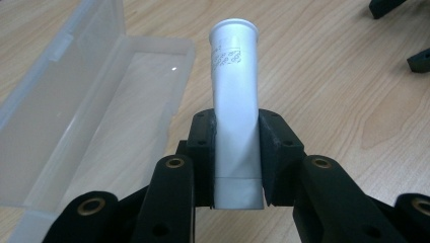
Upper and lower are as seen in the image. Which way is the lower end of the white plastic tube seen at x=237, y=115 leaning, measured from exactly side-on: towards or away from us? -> towards
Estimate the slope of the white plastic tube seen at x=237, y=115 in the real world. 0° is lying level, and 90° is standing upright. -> 13°
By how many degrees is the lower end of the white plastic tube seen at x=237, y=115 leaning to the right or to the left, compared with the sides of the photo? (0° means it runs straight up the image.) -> 0°
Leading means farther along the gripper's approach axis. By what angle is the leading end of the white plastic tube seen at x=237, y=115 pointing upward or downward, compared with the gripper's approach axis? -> 58° up
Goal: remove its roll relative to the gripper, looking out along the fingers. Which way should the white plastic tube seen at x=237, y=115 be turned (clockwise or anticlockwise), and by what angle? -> turn it 2° anticlockwise
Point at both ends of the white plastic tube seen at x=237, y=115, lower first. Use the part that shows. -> x=236, y=209 and x=236, y=19
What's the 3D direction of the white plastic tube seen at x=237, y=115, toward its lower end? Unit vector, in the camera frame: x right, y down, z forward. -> (-0.03, 0.97, -0.26)
